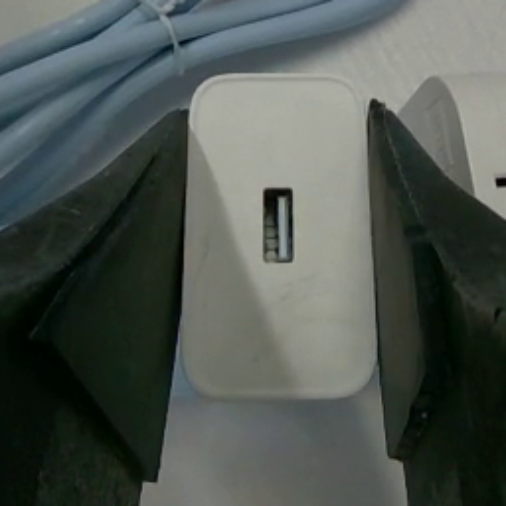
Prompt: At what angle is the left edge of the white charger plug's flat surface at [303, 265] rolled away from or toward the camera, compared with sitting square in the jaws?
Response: Toward by 4°

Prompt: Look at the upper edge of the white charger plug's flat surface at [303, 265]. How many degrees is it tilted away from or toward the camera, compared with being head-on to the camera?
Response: Away by 4°

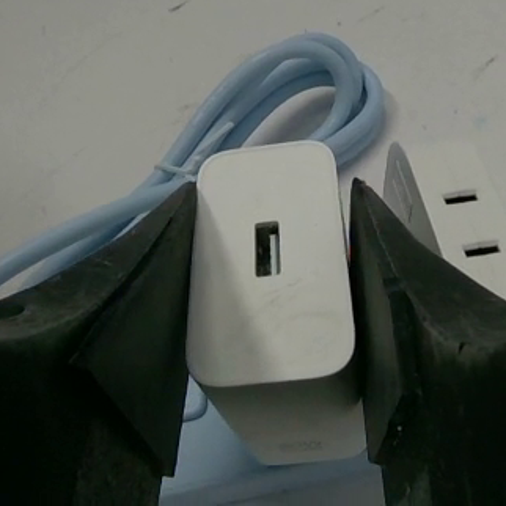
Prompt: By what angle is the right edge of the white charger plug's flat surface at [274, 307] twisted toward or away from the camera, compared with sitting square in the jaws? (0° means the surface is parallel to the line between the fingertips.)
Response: 0°

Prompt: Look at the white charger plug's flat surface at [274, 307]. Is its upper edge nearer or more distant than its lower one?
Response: More distant

